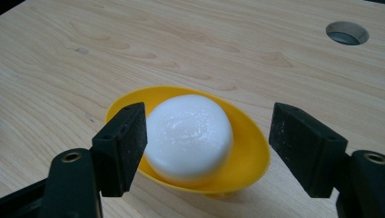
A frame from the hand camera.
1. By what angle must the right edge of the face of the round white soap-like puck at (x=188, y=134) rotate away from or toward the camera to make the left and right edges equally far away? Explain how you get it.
Normal (right, down, forward): x=-0.11, y=-0.53, z=-0.84
Result: turn it 8 degrees away from the camera
